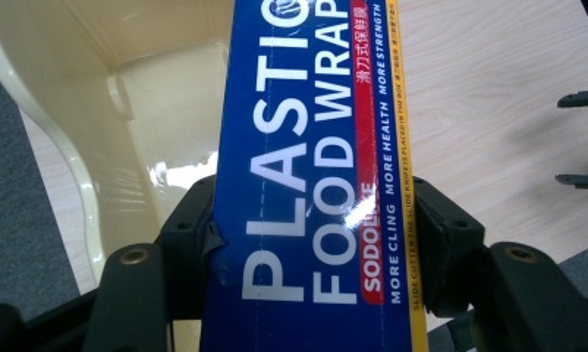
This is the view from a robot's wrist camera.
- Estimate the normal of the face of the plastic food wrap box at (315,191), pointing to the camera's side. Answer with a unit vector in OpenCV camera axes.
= (0.05, -0.29, -0.96)
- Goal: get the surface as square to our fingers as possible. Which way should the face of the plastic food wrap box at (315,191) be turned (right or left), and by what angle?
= 0°
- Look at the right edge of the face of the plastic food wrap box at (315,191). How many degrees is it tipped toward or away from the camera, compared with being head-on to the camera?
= 7° away from the camera
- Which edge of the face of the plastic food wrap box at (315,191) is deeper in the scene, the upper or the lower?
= The upper edge
